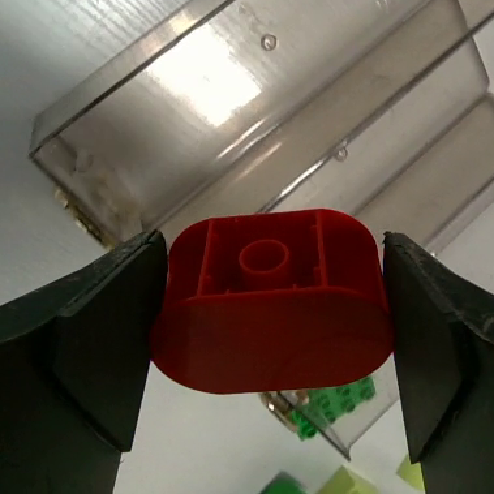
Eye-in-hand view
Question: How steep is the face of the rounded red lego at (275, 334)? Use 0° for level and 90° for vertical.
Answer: 28°

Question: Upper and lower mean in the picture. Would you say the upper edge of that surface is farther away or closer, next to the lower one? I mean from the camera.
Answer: closer

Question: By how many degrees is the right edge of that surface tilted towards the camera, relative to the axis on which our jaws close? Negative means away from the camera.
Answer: 0

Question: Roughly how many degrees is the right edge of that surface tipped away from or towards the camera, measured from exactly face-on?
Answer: towards by 3°

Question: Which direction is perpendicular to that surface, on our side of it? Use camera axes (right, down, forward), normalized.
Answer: [-0.08, 0.63, -0.77]

